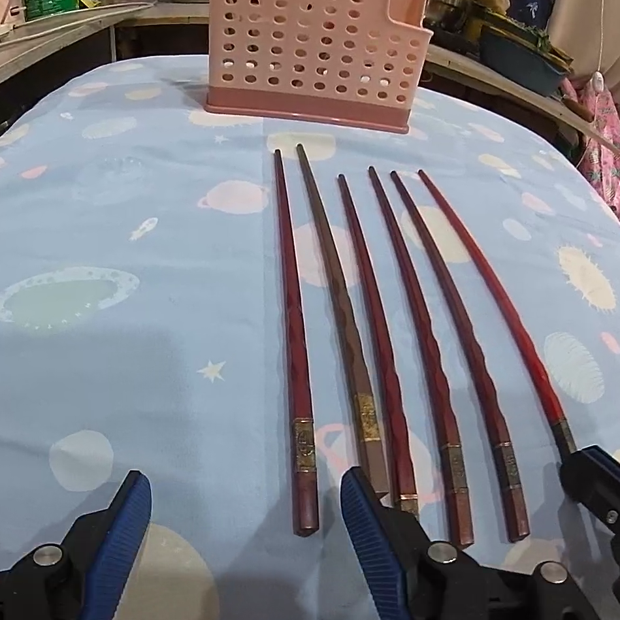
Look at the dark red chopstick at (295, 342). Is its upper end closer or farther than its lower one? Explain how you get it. Ends: upper (275, 150); lower (306, 536)
Axis, lower to upper (right, down, forward): x=-0.09, y=-0.76, z=0.64
Result: farther
